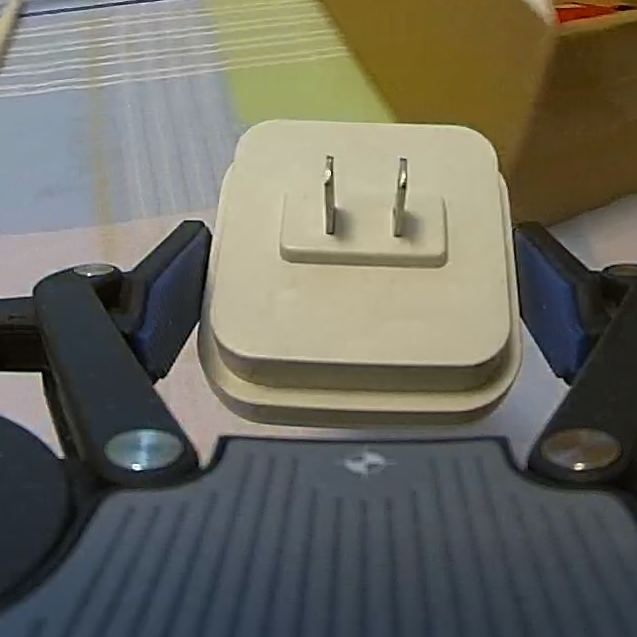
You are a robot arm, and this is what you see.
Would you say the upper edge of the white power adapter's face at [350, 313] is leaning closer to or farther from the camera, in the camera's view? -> Farther
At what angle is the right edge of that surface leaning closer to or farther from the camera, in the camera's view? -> 0°
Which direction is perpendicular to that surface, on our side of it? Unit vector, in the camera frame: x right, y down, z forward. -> (-0.04, -0.42, -0.90)
